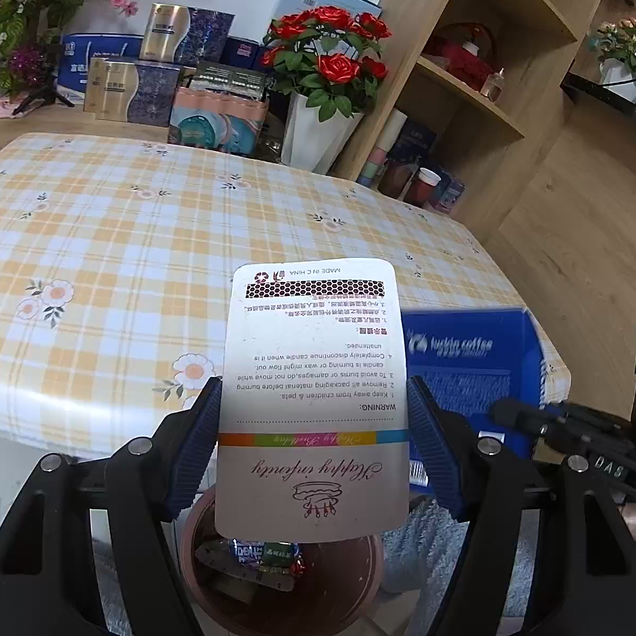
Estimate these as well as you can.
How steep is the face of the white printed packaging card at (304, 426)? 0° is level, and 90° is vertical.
30 degrees.
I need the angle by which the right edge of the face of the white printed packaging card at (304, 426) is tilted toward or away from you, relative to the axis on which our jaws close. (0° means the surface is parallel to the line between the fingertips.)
Toward by 3 degrees.
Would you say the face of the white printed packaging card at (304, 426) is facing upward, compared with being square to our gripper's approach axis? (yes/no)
Yes.
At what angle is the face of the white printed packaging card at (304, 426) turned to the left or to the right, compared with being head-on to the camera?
Left by 3 degrees.
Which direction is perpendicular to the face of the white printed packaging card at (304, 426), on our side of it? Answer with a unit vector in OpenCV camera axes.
[-0.02, -0.41, -0.91]
